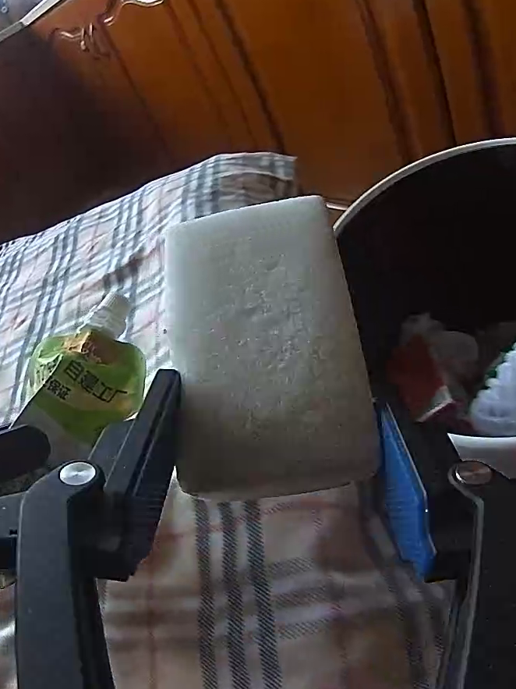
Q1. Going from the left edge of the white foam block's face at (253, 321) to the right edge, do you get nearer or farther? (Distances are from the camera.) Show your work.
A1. Normal (right, down, forward): x=-0.24, y=-0.39, z=-0.89
Result: nearer

